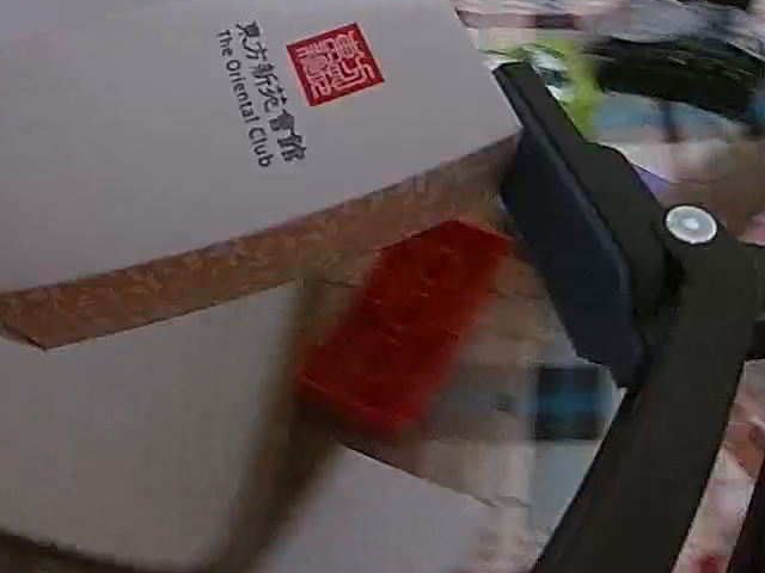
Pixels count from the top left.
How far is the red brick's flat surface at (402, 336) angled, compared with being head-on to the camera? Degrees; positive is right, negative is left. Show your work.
Normal (right, down, forward): x=0.07, y=-0.47, z=-0.88
Result: 6
